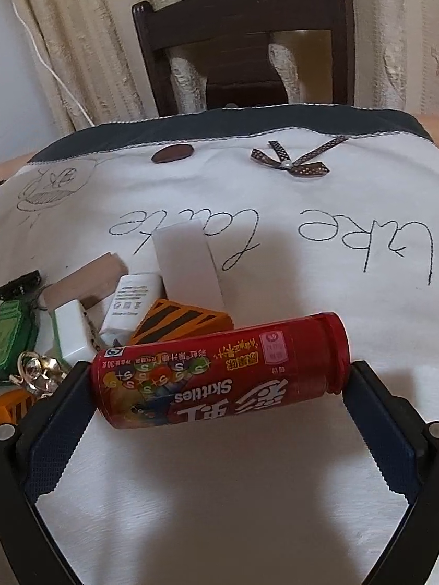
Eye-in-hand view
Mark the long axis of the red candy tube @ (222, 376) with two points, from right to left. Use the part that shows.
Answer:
(348, 343) and (94, 397)
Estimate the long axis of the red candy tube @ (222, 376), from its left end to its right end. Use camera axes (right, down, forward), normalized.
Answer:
[0.98, -0.21, 0.03]
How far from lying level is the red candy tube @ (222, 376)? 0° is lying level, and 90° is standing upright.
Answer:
6 deg
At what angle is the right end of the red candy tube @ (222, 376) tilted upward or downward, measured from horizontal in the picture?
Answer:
12 deg up
